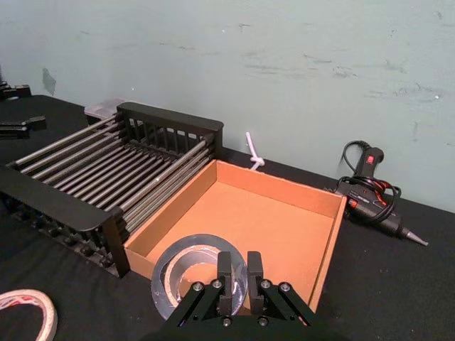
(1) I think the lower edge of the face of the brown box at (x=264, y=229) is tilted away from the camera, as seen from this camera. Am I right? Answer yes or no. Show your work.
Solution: Normal (right, down, forward): x=0.01, y=-0.84, z=-0.55
Result: No.
